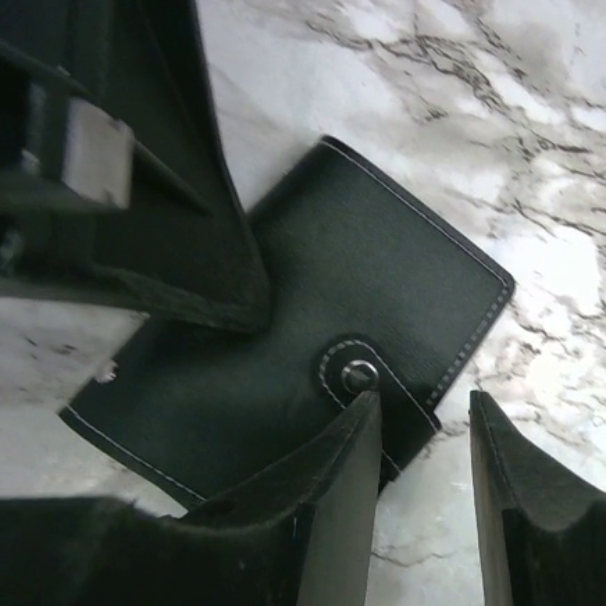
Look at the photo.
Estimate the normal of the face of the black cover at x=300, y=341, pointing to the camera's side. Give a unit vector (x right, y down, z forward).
[-0.03, -0.11, -0.99]

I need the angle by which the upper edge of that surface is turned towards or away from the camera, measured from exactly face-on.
3 degrees away

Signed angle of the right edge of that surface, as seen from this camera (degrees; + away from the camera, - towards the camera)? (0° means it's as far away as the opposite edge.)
-2

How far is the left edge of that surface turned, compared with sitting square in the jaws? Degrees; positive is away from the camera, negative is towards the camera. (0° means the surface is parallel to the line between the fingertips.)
-13

